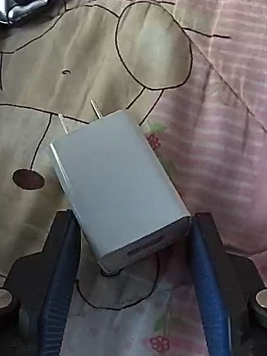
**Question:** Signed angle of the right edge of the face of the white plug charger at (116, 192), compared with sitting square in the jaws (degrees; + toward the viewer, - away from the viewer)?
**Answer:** 5

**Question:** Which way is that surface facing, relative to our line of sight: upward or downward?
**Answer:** Upward

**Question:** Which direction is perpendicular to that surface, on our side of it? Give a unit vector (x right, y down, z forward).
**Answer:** [-0.07, -0.43, -0.90]

